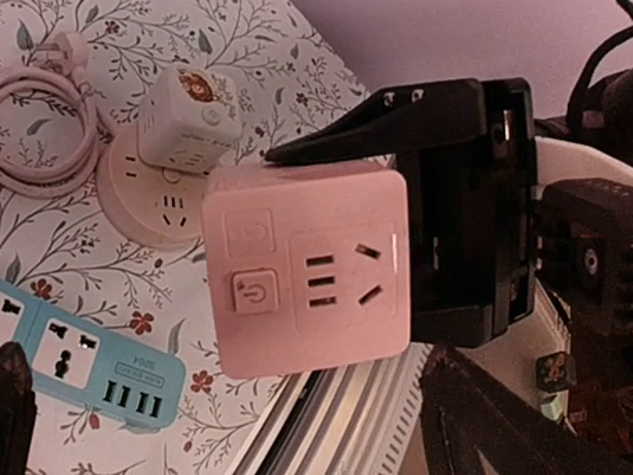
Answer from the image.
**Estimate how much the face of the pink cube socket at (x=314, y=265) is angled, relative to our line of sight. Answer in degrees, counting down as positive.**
18

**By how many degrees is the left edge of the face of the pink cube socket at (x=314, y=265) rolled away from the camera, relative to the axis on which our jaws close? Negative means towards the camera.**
-1

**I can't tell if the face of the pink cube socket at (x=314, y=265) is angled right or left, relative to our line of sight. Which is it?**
Right

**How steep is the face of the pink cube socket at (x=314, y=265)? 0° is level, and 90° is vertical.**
47 deg

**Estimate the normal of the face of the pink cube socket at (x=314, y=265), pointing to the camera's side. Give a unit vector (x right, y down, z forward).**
x=0.20, y=0.25, z=-0.95

